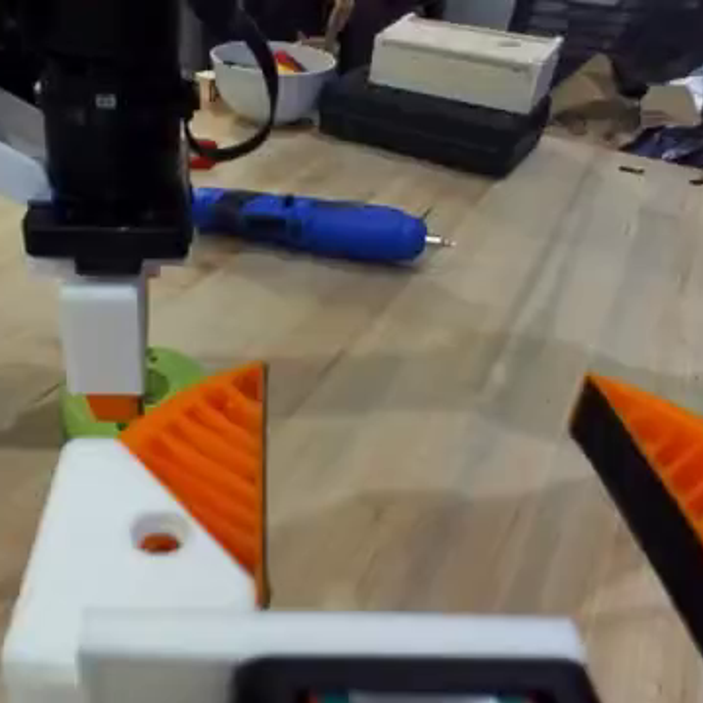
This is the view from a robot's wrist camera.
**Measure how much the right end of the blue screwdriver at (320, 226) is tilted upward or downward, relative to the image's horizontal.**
9° down

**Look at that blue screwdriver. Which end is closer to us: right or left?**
right

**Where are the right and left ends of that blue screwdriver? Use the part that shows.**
(450, 246) and (192, 207)

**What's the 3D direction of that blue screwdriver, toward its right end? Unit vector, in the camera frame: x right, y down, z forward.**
(0.98, 0.19, -0.08)

